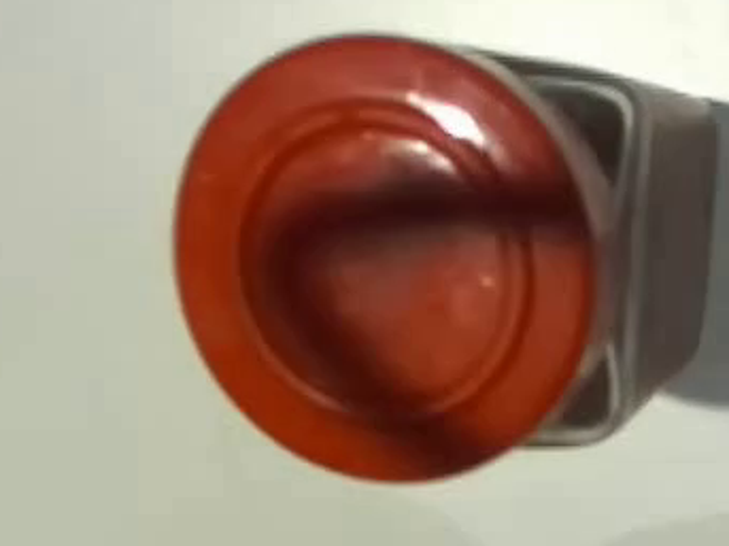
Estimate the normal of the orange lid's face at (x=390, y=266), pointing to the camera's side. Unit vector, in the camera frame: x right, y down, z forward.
(-0.30, 0.08, -0.95)
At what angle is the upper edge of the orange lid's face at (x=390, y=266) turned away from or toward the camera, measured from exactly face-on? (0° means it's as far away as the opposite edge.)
toward by 4°
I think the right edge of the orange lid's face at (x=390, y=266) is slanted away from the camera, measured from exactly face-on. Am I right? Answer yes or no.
no
